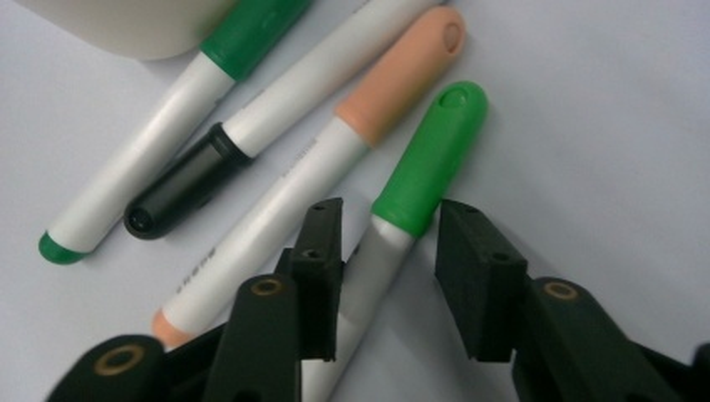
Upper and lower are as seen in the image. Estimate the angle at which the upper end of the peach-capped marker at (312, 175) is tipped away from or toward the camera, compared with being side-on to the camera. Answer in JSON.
{"direction": "toward", "degrees": 6}
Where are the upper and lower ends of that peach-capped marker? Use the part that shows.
(457, 13) and (164, 341)
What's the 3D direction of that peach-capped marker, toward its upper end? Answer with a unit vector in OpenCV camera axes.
(0.67, -0.74, -0.05)
